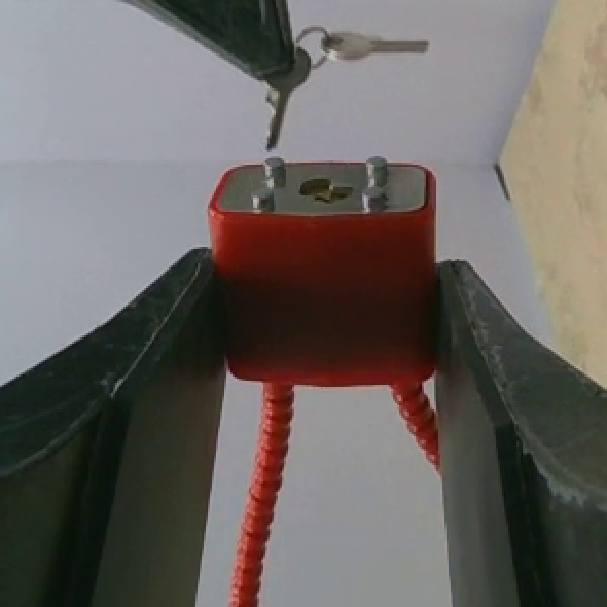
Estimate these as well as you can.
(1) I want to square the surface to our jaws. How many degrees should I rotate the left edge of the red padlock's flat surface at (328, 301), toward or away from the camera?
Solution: turn it toward the camera by 3 degrees
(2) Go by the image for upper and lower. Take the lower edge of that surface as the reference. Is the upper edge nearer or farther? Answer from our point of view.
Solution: nearer
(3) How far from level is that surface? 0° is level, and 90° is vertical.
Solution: 77 degrees
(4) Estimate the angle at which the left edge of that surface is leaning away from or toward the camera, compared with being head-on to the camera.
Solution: away by 6 degrees
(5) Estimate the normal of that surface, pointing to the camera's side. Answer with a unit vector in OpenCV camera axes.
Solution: x=-0.12, y=0.45, z=-0.88
